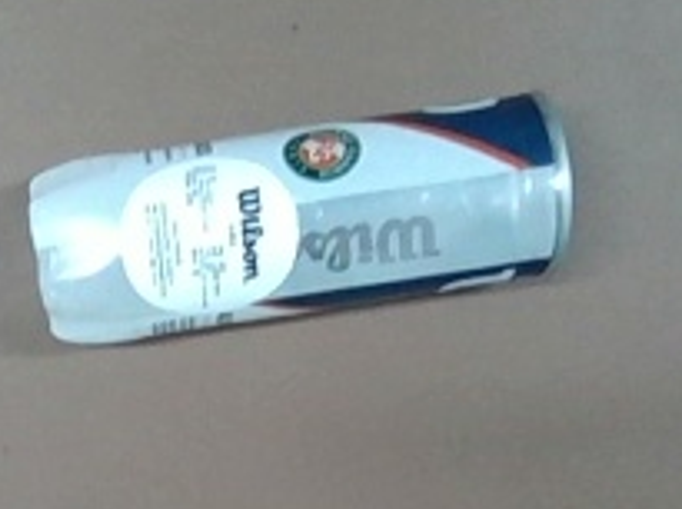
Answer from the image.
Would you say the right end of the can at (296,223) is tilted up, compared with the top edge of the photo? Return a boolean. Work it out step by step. Ends: right (570,174); left (37,270)
Result: True
